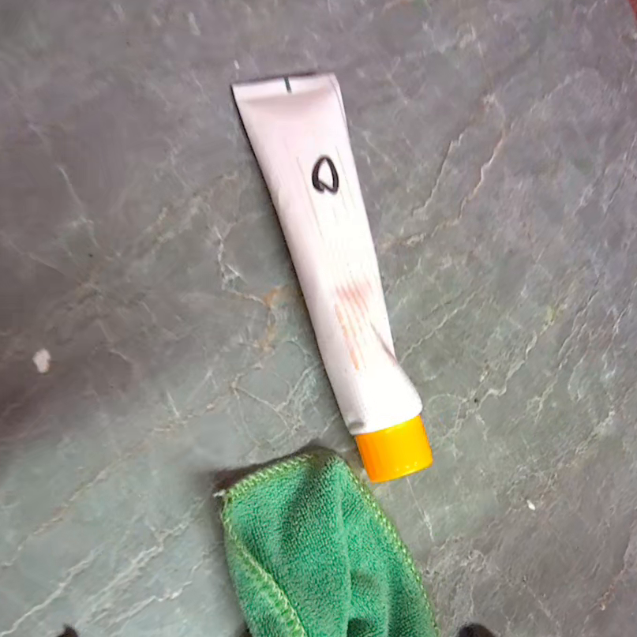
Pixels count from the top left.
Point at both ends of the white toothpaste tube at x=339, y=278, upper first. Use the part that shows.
x=278, y=66 and x=396, y=478
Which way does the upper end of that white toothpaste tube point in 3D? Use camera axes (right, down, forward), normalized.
[-0.28, -0.94, 0.22]
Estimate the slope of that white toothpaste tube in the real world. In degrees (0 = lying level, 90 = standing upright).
5 degrees
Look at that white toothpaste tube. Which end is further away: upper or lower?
the upper end
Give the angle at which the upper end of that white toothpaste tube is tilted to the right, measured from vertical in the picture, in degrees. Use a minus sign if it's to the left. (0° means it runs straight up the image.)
-16
